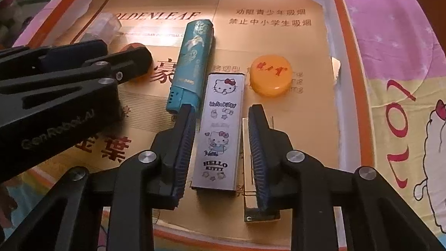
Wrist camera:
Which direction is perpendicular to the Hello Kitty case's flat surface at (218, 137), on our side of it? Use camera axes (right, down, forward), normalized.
(-0.13, -0.37, -0.92)
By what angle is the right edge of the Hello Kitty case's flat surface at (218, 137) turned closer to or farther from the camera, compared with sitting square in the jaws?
closer to the camera by 8 deg
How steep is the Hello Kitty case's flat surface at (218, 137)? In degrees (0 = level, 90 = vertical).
3 deg
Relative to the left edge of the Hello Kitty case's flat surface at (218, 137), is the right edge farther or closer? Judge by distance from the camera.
closer
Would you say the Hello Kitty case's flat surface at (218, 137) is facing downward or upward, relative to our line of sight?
upward
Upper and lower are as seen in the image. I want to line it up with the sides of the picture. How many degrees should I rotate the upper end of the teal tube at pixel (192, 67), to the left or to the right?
turn it to the left by 14 deg
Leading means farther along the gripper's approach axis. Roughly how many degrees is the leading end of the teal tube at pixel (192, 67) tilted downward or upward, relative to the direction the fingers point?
upward by 36 deg
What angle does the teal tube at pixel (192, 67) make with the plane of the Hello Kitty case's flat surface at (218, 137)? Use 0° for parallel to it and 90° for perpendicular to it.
0 deg
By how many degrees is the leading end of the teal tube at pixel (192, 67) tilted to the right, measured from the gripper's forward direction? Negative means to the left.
9
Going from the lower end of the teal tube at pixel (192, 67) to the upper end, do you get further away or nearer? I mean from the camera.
further away
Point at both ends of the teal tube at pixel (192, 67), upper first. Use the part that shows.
(205, 18) and (181, 116)
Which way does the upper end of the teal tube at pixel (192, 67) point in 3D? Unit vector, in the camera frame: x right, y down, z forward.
(0.13, -0.93, 0.35)
